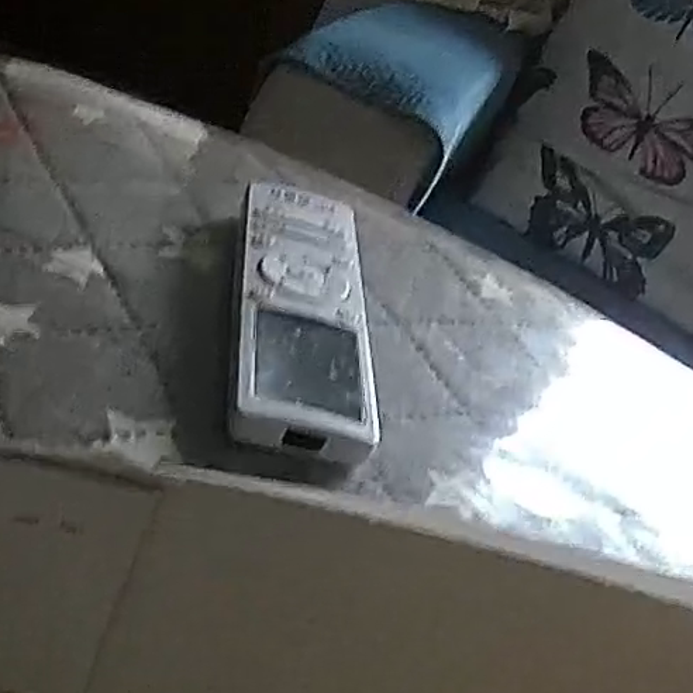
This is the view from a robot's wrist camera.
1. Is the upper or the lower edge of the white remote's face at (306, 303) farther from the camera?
The upper edge
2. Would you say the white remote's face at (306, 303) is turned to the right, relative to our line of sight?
Yep
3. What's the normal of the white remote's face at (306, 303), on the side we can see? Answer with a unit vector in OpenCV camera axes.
[0.36, -0.78, -0.52]
